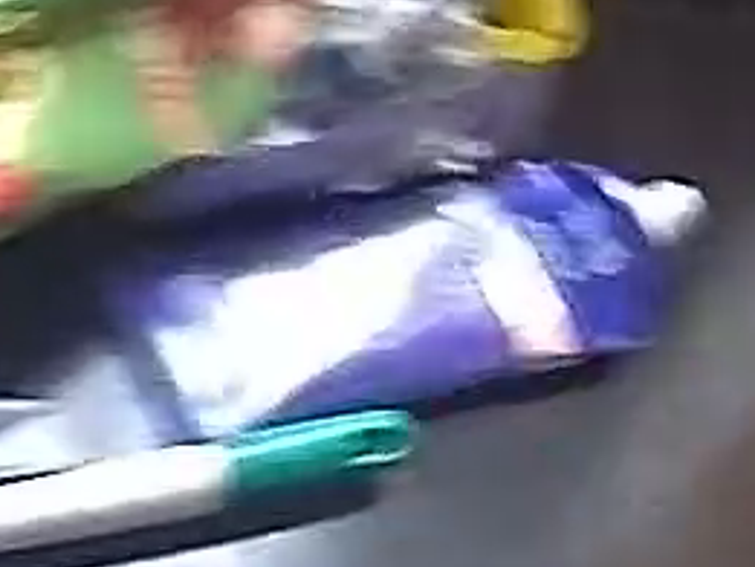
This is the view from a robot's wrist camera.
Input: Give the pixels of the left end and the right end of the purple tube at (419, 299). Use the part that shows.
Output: (128, 369) and (707, 224)
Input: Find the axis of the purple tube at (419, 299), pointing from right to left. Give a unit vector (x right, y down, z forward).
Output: x=-0.84, y=0.19, z=-0.51
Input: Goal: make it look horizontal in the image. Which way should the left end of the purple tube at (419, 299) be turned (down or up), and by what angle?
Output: turn it 14 deg up
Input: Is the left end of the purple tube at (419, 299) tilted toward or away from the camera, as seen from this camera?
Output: toward the camera
